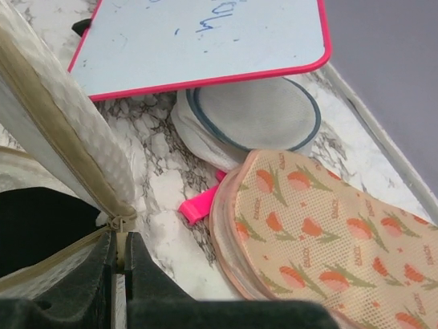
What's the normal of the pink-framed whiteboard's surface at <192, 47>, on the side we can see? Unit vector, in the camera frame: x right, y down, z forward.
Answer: [-0.14, -0.61, -0.78]
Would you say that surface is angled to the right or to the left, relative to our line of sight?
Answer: Left.
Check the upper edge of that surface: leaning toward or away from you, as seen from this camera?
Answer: Away.
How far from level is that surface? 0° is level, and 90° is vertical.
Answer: 28 degrees.
